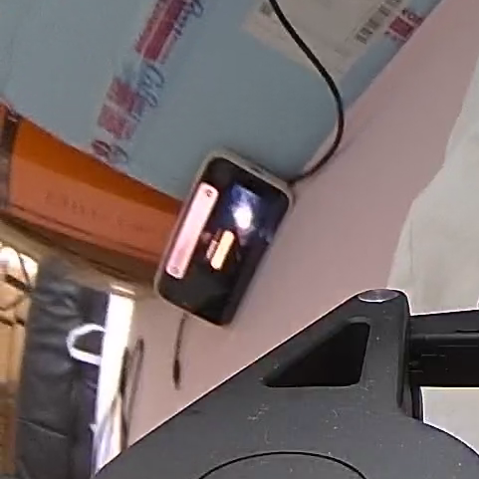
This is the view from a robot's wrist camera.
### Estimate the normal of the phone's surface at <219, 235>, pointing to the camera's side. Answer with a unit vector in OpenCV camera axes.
[-0.18, 0.57, -0.80]

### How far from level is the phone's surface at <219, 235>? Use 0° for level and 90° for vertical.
78°

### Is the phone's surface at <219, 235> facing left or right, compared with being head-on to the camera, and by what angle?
Left by 14°

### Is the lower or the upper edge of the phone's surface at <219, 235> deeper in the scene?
Lower

